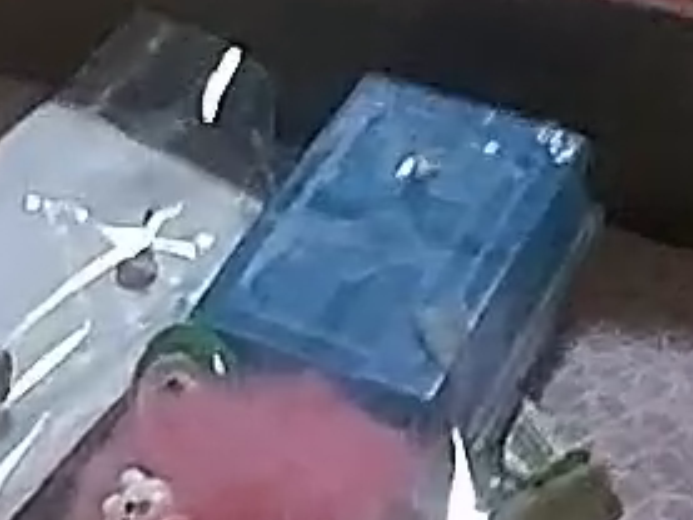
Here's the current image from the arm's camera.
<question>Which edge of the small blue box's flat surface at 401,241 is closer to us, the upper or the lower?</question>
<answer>The lower edge.</answer>
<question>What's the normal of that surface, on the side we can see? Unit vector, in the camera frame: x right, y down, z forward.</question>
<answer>[-0.11, -0.69, -0.71]</answer>
